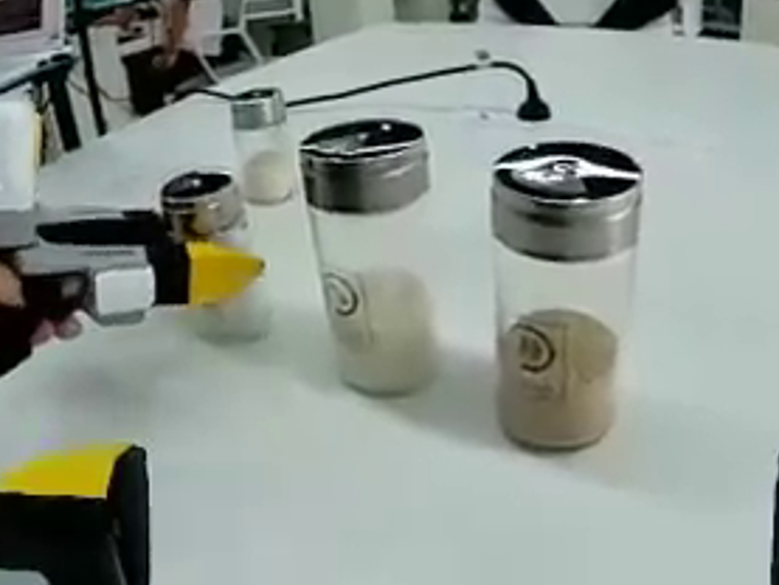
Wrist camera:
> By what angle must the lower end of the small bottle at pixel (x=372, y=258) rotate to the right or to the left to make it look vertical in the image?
Turn it 8° left
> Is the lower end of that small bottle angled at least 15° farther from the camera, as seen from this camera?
Yes
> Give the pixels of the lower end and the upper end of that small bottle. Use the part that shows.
(x=394, y=394) and (x=354, y=121)
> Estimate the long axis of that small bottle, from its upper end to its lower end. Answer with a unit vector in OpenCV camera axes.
[0.11, 0.84, 0.53]
